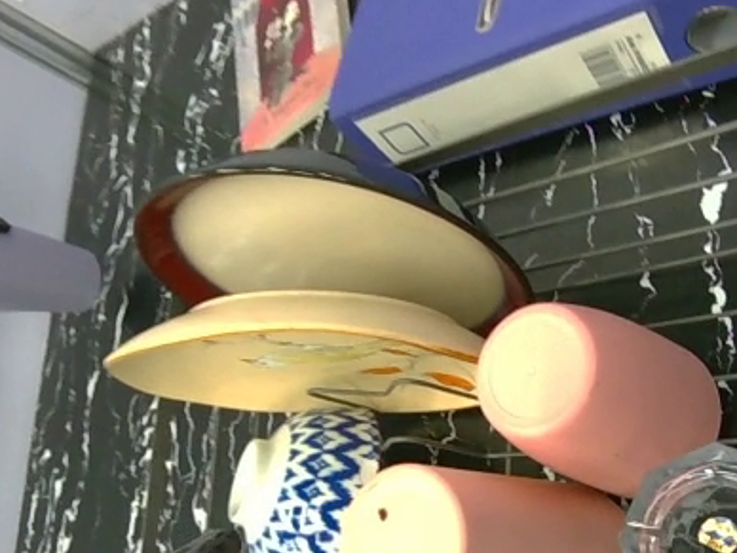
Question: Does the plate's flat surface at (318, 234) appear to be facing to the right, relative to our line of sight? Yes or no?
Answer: no

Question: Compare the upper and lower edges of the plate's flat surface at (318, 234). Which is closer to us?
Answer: the upper edge

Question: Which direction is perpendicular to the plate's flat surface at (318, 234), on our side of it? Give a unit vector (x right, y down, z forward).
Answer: [-0.18, 0.87, -0.46]

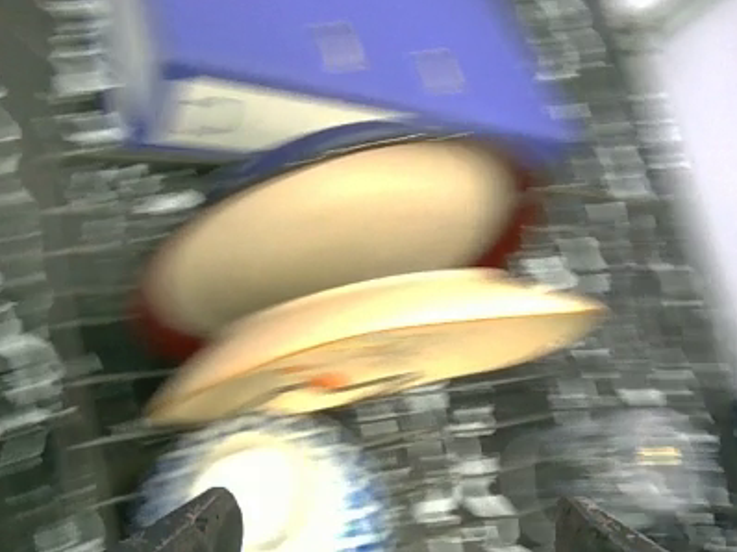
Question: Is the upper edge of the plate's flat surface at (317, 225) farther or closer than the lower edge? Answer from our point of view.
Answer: closer

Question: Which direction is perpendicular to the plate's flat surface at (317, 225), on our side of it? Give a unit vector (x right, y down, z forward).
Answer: [0.33, 0.84, -0.43]

